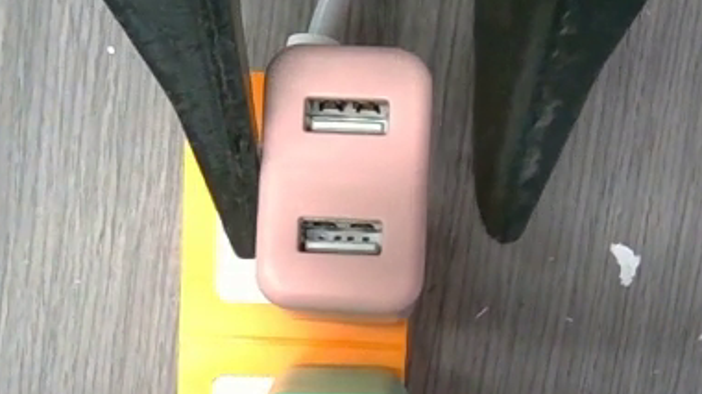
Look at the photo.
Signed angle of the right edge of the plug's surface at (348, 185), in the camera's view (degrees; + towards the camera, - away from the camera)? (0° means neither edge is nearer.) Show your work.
Normal (right, down, forward): x=-0.02, y=-0.11, z=-0.99
Result: 1

